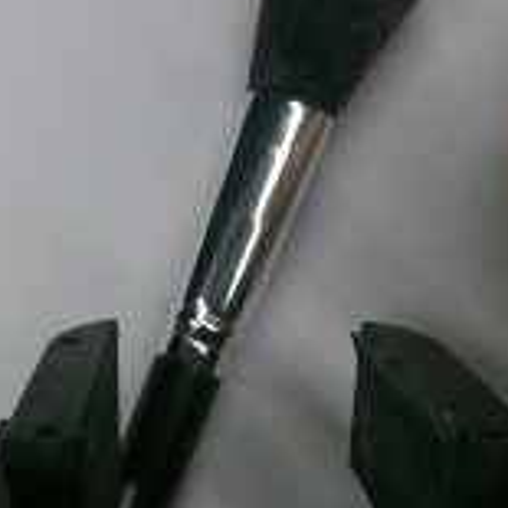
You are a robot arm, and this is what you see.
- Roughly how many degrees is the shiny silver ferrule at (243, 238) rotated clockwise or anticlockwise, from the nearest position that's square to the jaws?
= 22 degrees clockwise.
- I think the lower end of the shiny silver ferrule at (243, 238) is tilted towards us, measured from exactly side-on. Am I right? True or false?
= True.
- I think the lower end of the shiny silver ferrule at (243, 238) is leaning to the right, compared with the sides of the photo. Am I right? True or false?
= False.
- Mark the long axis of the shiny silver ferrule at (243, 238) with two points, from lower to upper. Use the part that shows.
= (192, 368) and (297, 100)
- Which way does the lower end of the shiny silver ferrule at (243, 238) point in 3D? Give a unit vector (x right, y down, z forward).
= [-0.36, 0.92, -0.16]
